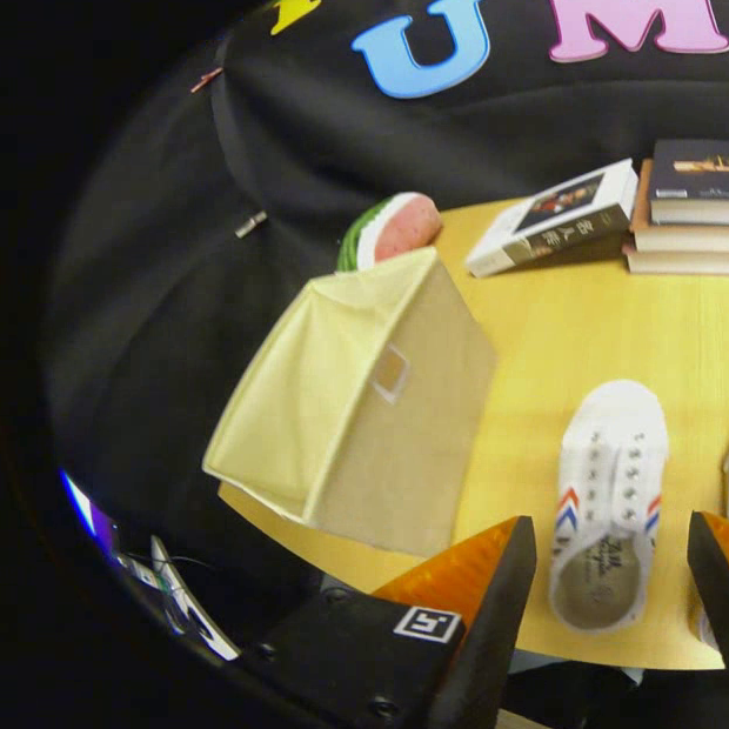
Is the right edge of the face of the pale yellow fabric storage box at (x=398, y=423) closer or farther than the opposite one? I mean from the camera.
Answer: farther
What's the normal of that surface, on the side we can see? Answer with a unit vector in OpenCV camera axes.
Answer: (0.72, -0.01, -0.70)
